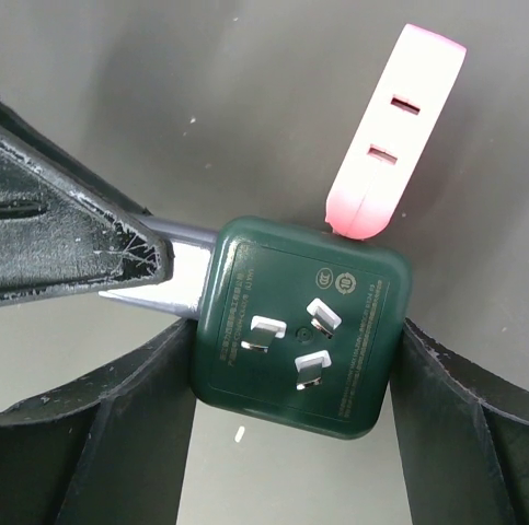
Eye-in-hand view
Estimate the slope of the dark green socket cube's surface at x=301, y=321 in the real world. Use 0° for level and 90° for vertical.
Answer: 13 deg
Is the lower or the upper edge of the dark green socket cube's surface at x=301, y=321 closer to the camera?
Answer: upper
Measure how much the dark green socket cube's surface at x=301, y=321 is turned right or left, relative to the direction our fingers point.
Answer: left by 4 deg
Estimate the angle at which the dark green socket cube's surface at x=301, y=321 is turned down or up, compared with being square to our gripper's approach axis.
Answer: up by 45 deg
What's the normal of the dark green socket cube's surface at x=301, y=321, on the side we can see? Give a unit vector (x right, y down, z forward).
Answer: [-0.13, 0.07, -0.99]
